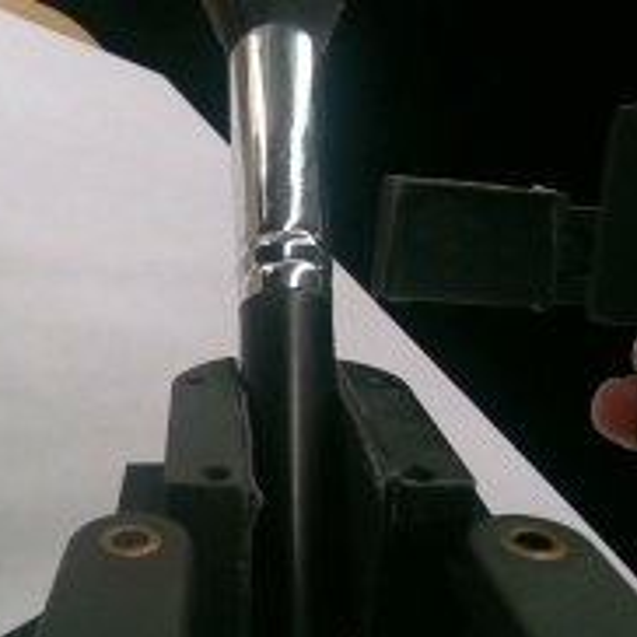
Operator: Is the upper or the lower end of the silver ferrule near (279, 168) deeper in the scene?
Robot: upper
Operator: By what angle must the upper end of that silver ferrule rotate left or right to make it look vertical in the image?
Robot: turn it 3° right
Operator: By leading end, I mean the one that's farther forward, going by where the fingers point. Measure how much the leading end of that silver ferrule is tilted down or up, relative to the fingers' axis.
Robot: 52° up
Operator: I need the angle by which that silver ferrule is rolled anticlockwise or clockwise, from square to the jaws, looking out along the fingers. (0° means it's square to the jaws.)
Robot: 0°
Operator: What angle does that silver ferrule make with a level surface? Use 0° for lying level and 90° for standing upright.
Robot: 25°
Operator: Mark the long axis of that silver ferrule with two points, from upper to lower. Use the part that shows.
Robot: (273, 27) and (285, 296)
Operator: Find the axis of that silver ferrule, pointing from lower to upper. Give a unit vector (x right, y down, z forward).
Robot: (-0.06, -0.88, 0.47)
